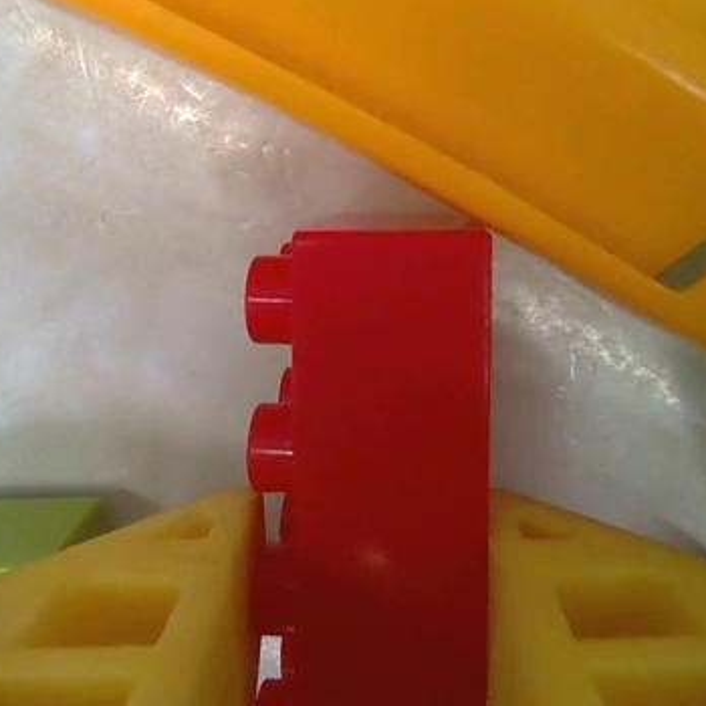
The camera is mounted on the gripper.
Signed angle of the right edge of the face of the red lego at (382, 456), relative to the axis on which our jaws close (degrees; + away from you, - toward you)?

-6

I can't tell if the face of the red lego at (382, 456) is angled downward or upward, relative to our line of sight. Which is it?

down

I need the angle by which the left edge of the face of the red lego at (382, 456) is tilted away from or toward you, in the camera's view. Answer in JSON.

{"direction": "away", "degrees": 4}

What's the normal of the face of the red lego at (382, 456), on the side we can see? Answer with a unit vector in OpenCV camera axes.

(-0.11, 0.16, -0.98)

